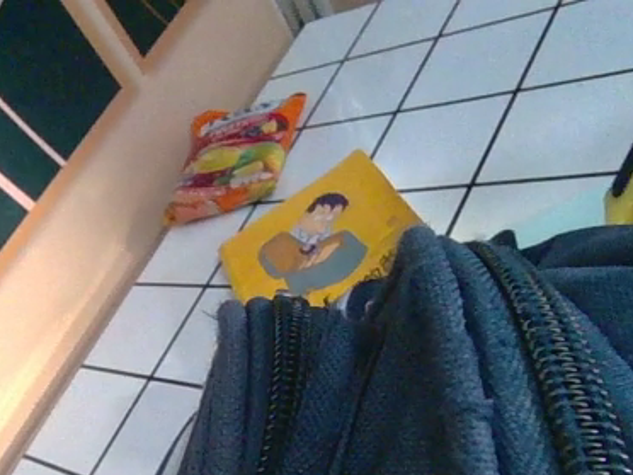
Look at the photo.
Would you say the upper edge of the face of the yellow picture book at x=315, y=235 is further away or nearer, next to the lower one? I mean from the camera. Further away
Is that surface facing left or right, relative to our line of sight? Left
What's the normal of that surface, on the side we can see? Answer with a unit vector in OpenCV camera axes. [-0.46, -0.67, -0.58]
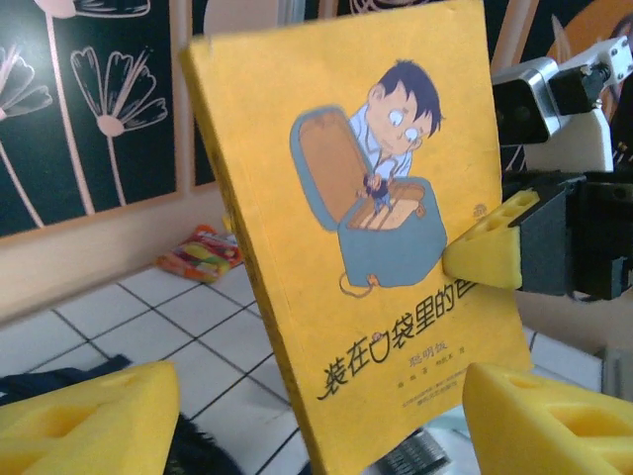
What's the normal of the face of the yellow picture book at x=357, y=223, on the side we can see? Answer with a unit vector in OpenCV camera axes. [0.41, 0.14, -0.90]
